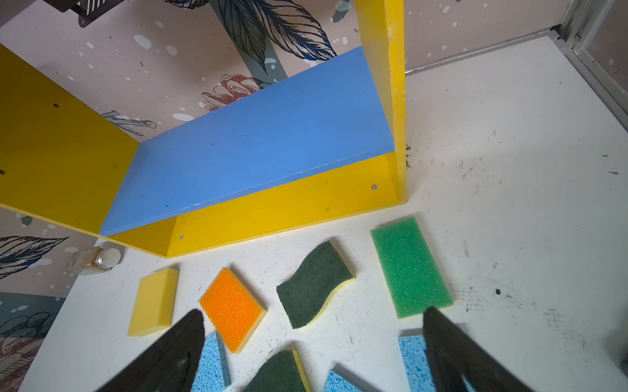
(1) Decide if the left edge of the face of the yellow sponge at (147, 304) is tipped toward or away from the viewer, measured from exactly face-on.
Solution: away
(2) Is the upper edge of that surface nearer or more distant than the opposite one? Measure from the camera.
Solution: more distant
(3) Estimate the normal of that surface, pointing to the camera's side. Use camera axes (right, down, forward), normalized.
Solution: (-0.33, -0.46, -0.82)
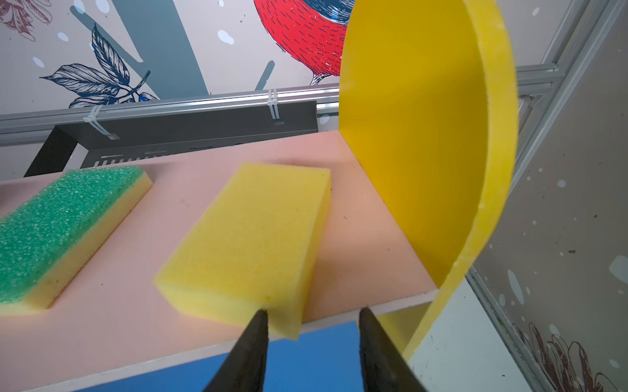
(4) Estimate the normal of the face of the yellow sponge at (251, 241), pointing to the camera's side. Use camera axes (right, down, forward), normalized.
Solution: (-0.05, -0.74, -0.68)
